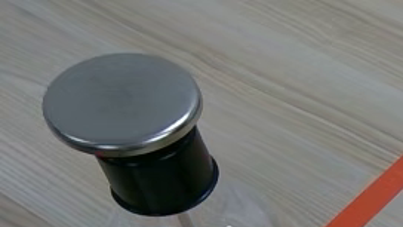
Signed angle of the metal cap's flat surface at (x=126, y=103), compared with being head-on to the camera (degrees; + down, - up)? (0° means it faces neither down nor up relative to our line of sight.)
-53
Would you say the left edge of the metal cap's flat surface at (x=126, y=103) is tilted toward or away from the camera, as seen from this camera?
Away.
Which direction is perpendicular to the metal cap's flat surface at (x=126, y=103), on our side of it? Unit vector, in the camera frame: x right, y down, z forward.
x=-0.22, y=-0.77, z=-0.60
